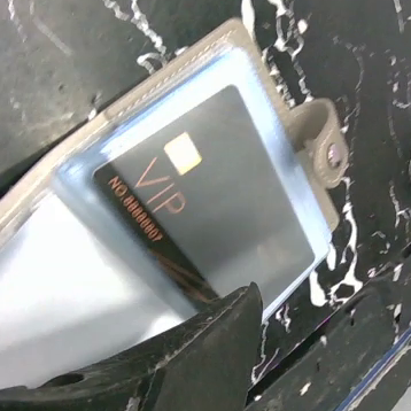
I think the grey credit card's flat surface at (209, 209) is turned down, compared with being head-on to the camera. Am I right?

Yes

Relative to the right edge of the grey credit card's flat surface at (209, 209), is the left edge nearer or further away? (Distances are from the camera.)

Nearer

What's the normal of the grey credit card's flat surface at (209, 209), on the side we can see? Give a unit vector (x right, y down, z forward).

(0.55, 0.20, -0.81)

